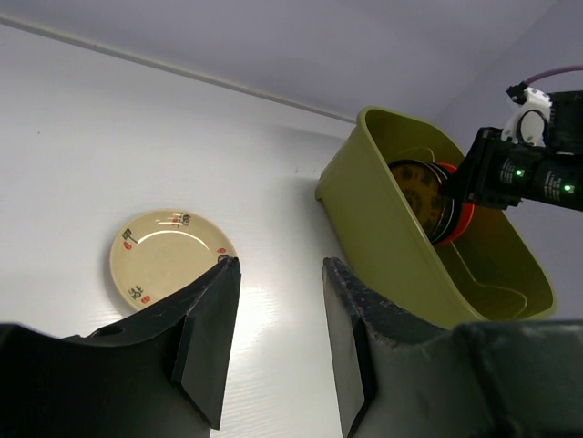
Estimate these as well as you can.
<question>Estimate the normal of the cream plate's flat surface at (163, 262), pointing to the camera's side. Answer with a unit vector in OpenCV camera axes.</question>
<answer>[0.54, -0.53, -0.65]</answer>
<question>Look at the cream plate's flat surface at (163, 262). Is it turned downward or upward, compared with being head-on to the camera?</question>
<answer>Up</answer>
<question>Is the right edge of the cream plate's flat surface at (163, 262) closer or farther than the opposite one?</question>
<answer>Farther</answer>
